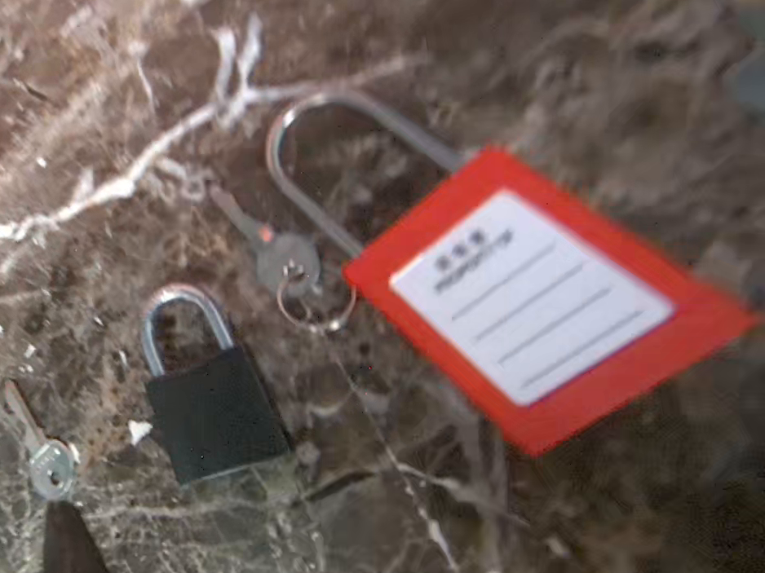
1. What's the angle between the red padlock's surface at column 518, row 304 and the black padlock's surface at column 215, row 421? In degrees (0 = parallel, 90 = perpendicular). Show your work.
Normal (right, down, forward): x=-0.14, y=-0.13, z=-0.98
Other normal: x=-0.09, y=-0.12, z=-0.99
Result: 3 degrees
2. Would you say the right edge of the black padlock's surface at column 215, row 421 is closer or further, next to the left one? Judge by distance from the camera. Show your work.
Normal (right, down, forward): x=-0.09, y=-0.12, z=-0.99
Result: Closer
